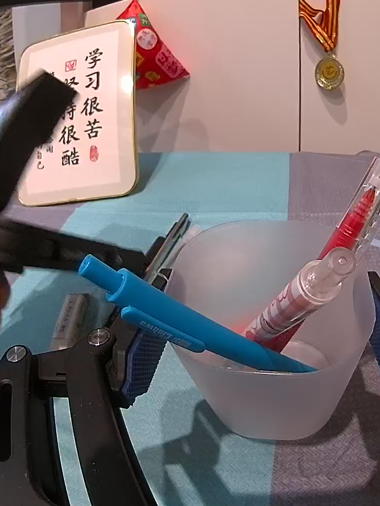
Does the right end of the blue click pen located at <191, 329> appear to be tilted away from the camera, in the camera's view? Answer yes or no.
Yes
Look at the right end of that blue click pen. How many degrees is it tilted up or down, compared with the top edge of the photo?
Down by 25 degrees
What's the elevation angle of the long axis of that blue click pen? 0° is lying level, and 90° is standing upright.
50 degrees
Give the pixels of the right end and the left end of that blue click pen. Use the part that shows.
<312, 376> and <79, 266>
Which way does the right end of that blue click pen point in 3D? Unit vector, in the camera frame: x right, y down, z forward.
x=0.76, y=0.50, z=0.42
